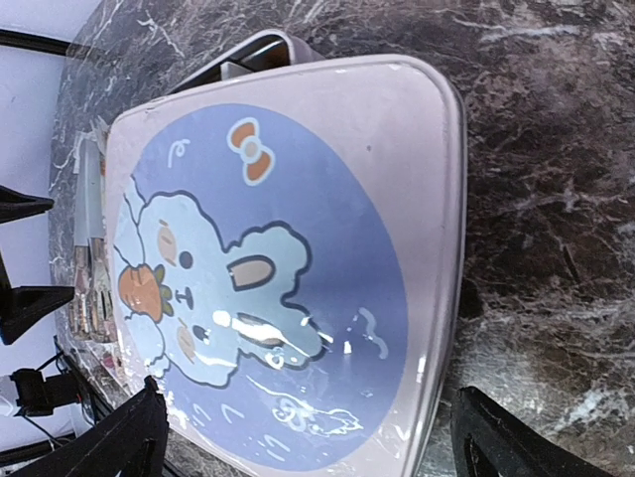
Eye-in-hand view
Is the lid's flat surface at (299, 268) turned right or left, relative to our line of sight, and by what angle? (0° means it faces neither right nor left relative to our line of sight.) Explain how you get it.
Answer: Normal (right, down, forward): (-0.47, 0.10, -0.88)
Result: Left by 32 degrees.
